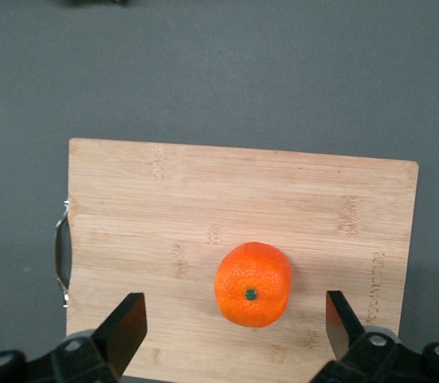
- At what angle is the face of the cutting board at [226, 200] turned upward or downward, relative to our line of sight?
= 6 degrees down
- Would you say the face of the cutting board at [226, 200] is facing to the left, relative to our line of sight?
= Yes
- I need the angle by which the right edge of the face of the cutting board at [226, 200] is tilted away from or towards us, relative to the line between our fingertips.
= 5 degrees towards
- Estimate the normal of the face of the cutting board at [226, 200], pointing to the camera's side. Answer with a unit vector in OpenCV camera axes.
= x=-0.21, y=0.07, z=-0.97
